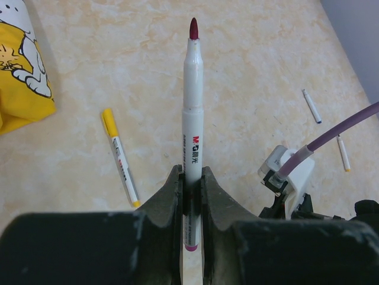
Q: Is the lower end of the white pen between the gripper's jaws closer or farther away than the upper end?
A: farther away
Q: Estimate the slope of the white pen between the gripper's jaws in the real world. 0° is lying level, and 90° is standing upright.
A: 41°
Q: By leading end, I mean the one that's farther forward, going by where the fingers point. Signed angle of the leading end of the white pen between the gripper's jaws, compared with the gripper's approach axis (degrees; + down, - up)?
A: -69
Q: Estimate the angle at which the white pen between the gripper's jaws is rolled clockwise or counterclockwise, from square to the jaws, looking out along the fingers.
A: 1° clockwise
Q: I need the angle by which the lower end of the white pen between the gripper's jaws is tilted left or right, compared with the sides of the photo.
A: 0°
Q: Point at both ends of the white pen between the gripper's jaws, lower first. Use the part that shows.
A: column 192, row 250 and column 193, row 18
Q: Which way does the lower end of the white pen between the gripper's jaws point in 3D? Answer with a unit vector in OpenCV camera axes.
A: x=0.01, y=0.87, z=0.49
